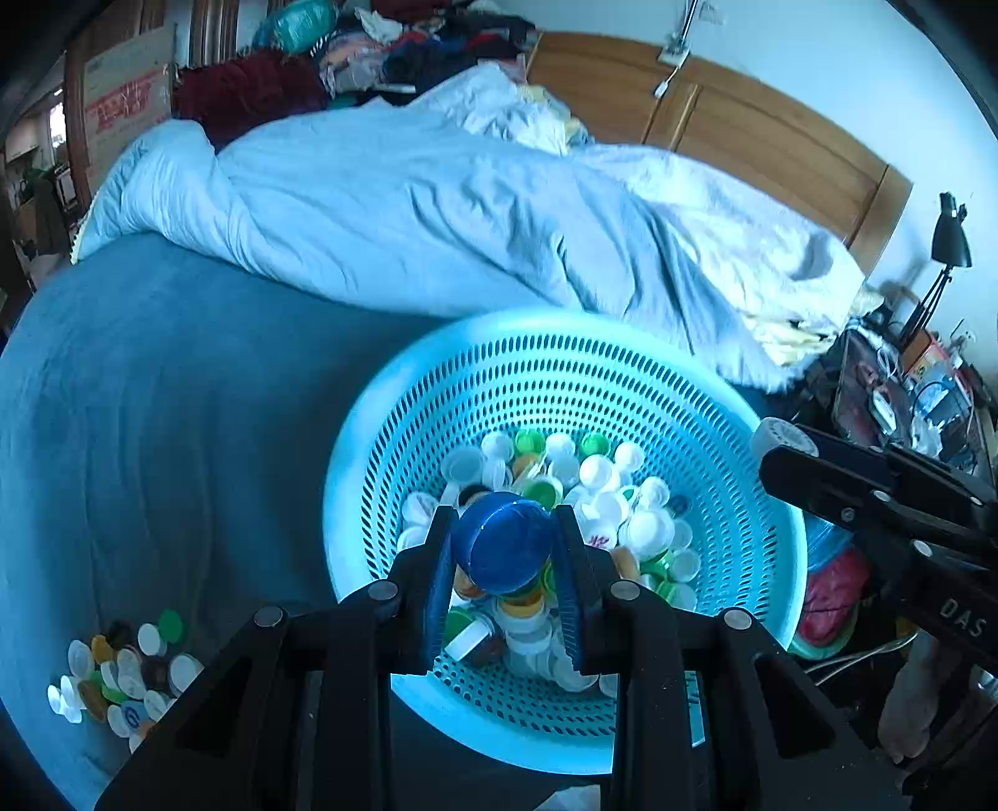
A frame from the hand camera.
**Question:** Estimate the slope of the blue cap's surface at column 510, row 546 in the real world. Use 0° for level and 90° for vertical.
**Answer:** 47°.

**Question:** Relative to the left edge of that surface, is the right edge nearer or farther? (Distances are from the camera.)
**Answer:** Farther.

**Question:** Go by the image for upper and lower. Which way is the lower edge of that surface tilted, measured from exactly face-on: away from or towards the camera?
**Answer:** Away.

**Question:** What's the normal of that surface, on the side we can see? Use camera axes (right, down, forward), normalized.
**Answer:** [0.46, 0.08, -0.88]

